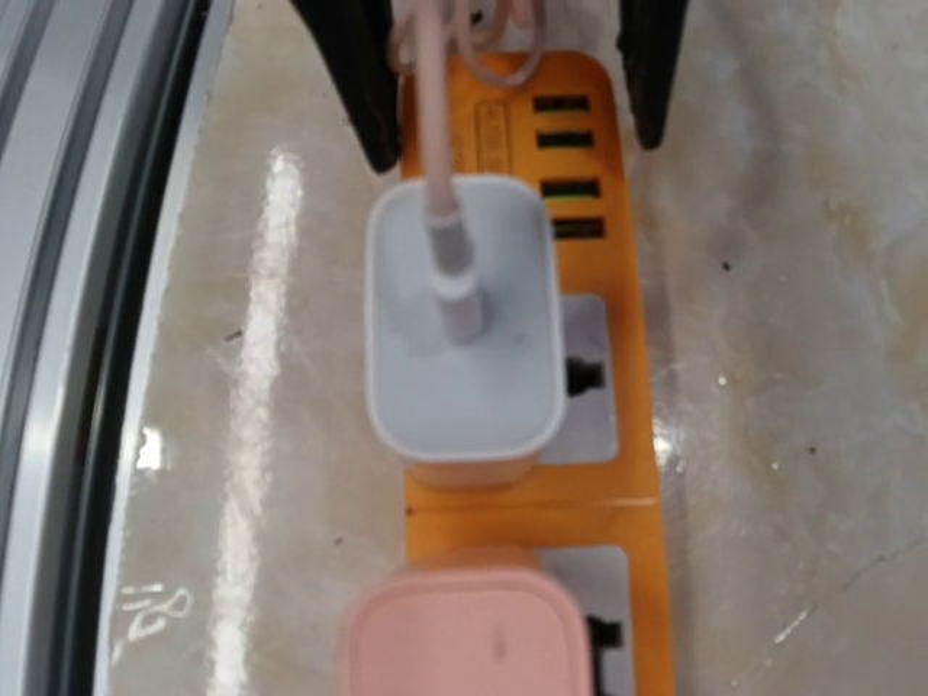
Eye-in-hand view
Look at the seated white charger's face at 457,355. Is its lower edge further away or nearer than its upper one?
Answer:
nearer
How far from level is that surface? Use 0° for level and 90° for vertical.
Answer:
1 deg
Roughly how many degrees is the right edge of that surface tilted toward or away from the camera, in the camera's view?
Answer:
2 deg toward
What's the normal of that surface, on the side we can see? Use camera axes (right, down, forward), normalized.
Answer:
[-0.02, -0.28, -0.96]
